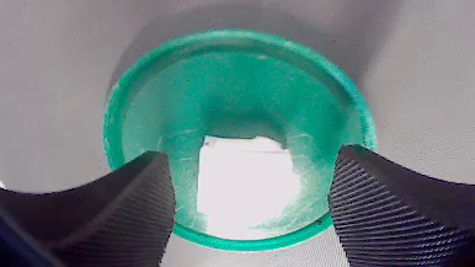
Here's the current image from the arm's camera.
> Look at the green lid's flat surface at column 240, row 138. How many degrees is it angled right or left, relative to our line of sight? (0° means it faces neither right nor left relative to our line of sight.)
4 deg left
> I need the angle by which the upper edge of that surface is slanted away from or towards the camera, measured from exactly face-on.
22 deg towards
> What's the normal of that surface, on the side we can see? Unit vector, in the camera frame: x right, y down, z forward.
(-0.07, 0.35, -0.93)
